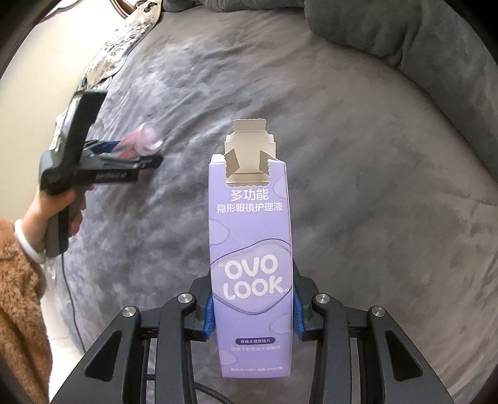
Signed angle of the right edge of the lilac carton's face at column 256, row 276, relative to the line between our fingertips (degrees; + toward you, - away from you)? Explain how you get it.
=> Normal (right, down, forward): [-0.06, -0.19, -0.98]
Line between the fingertips: [1.00, 0.00, -0.01]
Result: 3
